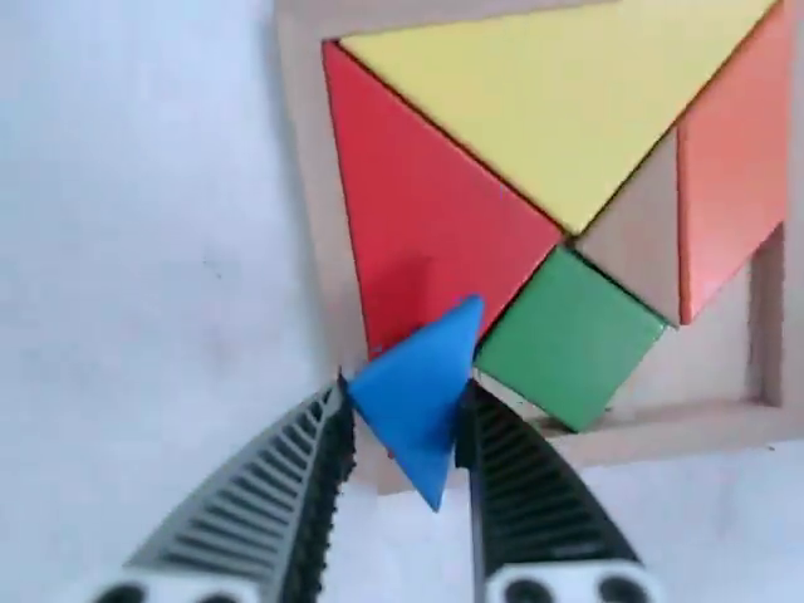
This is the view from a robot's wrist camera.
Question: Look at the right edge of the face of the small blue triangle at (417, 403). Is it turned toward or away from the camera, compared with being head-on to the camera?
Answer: away from the camera

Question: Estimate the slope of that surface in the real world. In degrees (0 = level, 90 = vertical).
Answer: 7°

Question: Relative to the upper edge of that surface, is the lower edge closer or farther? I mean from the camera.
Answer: farther

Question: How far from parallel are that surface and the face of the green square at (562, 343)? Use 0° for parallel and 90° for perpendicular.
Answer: 7°

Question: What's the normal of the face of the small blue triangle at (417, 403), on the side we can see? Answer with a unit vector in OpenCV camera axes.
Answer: (0.14, 0.24, -0.96)

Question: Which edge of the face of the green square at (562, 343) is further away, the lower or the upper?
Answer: the lower edge

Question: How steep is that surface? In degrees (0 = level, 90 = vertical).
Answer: 2°

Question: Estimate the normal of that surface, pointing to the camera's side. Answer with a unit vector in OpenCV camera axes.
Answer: (0.02, 0.25, -0.97)

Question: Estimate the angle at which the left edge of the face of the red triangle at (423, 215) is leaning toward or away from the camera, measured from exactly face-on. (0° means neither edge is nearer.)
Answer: toward the camera by 3°

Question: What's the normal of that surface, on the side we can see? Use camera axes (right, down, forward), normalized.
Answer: (0.01, 0.24, -0.97)

